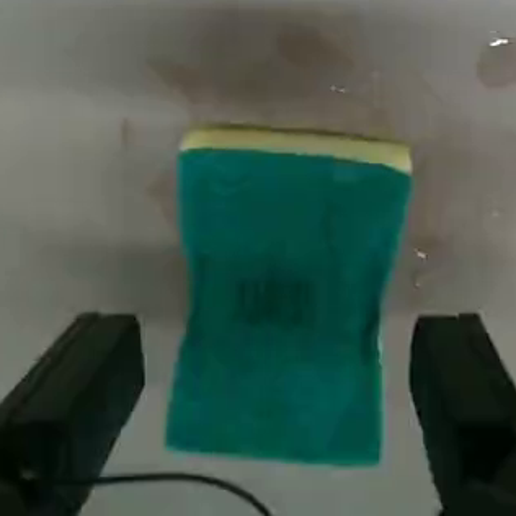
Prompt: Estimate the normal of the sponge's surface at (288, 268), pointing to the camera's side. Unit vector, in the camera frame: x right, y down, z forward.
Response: [-0.11, 0.45, -0.89]

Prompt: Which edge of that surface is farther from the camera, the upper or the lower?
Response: The lower edge

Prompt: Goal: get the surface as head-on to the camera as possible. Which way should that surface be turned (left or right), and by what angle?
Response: Turn it 4° right

